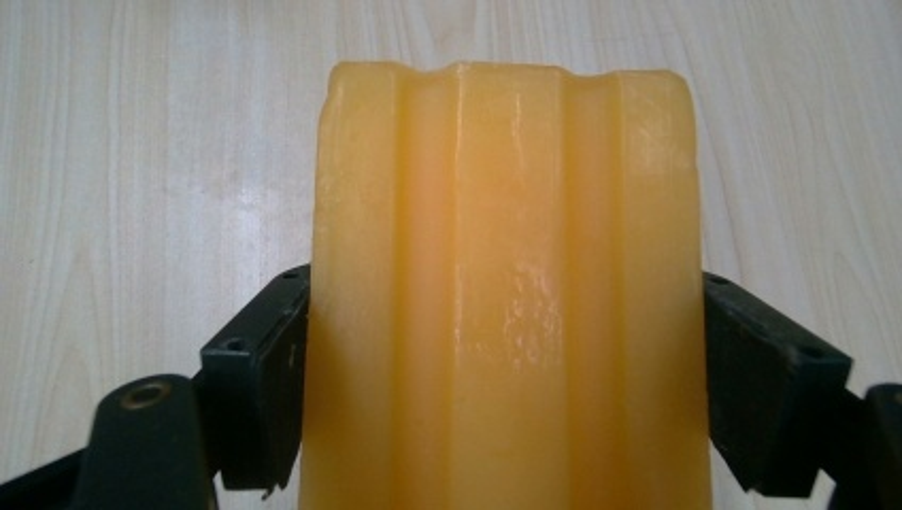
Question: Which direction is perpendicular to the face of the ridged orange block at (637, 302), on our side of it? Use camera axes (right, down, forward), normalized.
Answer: x=0.00, y=-0.10, z=-1.00

